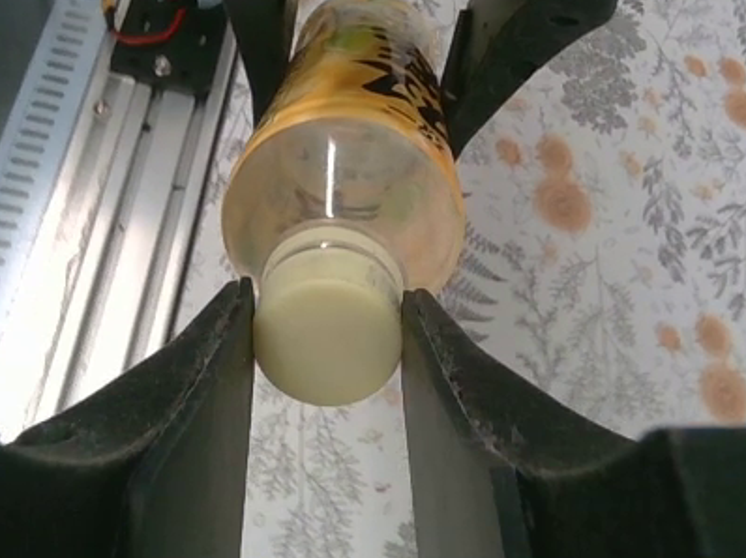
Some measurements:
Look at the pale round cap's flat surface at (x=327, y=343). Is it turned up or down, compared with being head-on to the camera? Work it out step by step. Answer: Normal (right, down, forward): x=0.00, y=0.52, z=-0.86
Result: Down
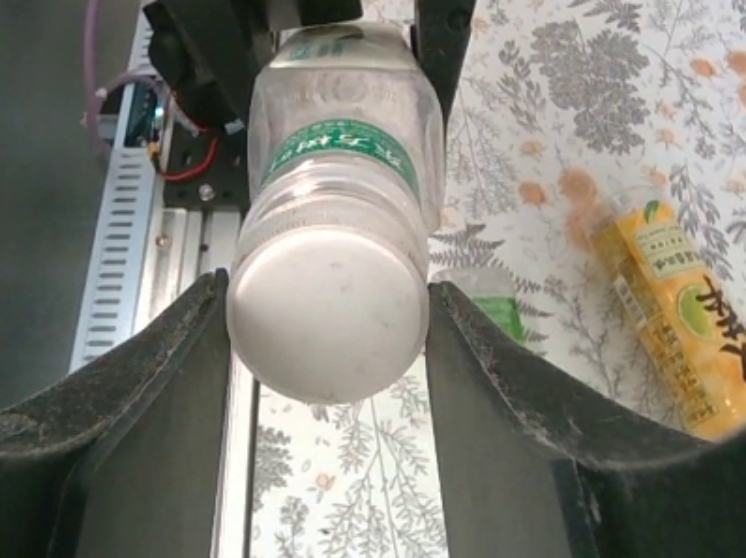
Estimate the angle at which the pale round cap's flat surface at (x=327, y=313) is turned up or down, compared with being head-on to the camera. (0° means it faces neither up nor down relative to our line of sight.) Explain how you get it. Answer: Normal (right, down, forward): x=0.05, y=0.40, z=-0.92
Result: Down by 26 degrees
